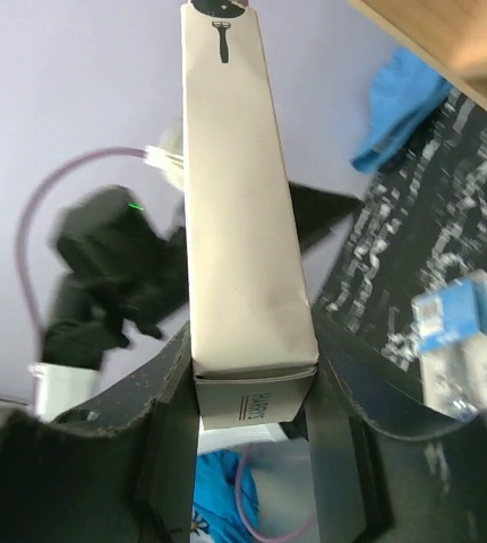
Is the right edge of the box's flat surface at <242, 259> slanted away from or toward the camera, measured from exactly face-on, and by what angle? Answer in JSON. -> {"direction": "away", "degrees": 4}
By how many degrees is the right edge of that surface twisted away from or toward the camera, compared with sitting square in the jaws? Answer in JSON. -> {"direction": "away", "degrees": 6}
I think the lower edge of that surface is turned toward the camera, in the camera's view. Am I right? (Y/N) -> Y
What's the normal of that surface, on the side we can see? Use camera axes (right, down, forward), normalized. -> (0.06, -0.48, -0.87)
